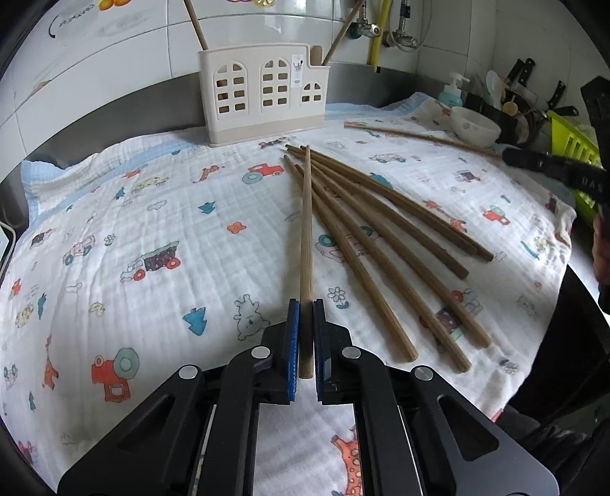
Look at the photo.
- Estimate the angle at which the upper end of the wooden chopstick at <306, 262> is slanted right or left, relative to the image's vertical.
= 0°
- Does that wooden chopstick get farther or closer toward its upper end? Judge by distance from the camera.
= farther
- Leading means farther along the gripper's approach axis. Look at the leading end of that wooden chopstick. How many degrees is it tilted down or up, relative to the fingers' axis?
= 32° up
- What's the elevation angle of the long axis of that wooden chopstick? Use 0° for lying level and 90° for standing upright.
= 1°
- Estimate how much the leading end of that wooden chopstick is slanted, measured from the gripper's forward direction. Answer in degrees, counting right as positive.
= 1
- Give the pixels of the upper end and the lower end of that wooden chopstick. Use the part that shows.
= <307, 146> and <305, 378>
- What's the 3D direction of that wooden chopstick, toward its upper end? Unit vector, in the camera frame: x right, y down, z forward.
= (0.01, -0.74, 0.67)
